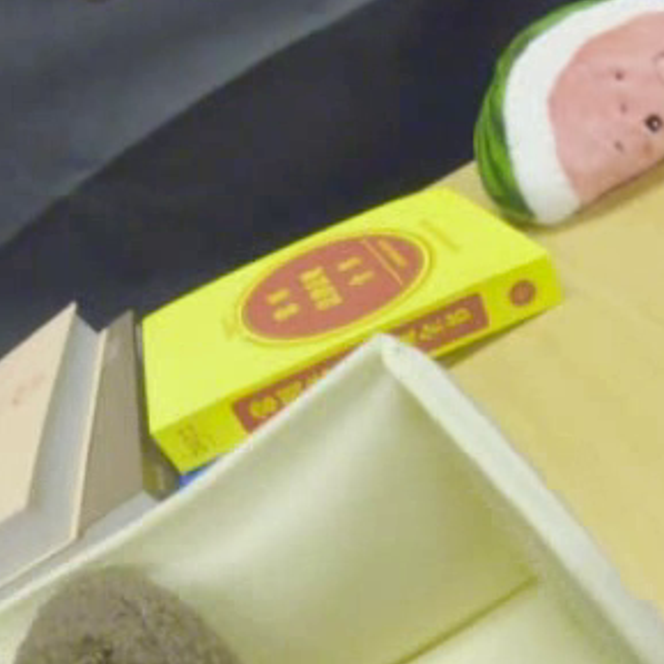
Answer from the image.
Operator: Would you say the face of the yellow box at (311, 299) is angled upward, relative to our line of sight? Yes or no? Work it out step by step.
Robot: Normal (right, down, forward): [-0.36, -0.77, -0.53]
Result: yes
